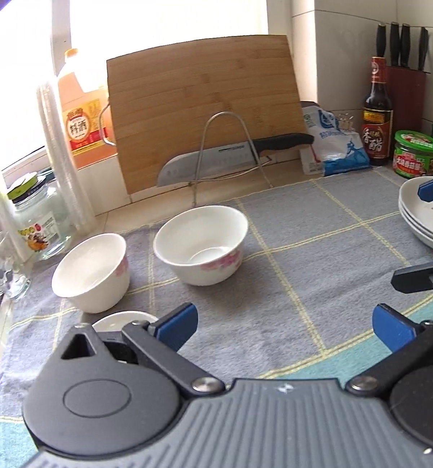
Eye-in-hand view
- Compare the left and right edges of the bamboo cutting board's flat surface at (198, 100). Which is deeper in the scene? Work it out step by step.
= Normal (right, down, forward): [0.21, 0.22, -0.95]
Result: The right edge.
